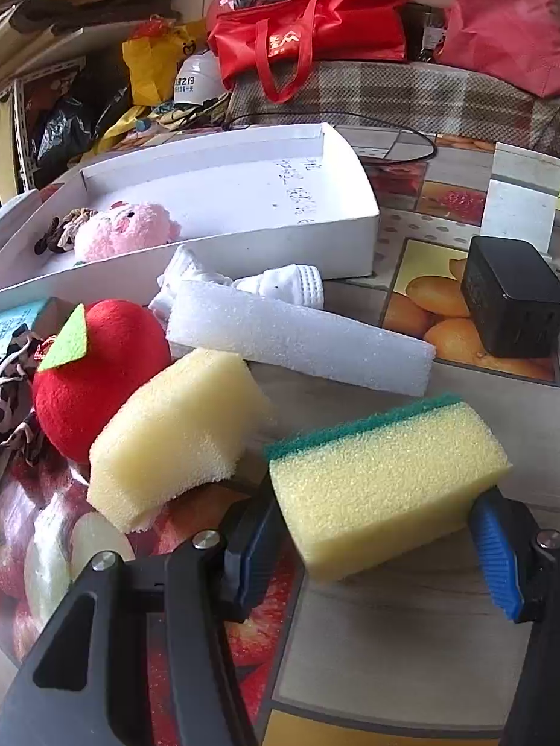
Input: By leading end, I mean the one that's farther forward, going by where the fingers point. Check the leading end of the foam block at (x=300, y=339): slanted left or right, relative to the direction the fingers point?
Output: Right.
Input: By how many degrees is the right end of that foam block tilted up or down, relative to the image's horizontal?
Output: Down by 15 degrees.
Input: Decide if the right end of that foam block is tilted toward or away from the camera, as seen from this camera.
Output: Away from the camera.
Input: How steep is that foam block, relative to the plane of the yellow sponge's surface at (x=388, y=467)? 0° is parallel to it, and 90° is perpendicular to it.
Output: 23 degrees.
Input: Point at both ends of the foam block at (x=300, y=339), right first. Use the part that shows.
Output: (x=429, y=375) and (x=173, y=304)
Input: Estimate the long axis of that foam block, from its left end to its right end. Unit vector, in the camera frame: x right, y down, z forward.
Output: (0.96, 0.24, 0.17)
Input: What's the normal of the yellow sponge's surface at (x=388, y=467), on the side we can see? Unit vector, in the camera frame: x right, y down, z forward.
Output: (-0.12, -0.62, -0.78)
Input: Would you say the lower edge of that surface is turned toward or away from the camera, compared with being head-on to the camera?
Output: Toward the camera.
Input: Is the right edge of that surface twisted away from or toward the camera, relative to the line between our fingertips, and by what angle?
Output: Away from the camera by 5 degrees.
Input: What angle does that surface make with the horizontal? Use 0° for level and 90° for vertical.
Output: 2 degrees.
